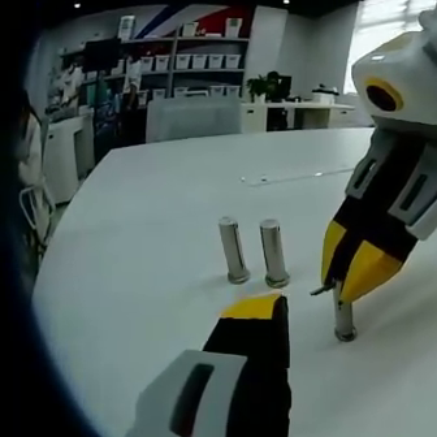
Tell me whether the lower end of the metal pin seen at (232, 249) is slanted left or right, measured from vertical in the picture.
Right
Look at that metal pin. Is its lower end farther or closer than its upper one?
Farther
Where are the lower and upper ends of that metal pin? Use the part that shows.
(240, 283) and (227, 216)
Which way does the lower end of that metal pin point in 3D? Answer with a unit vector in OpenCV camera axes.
x=0.13, y=0.90, z=0.42
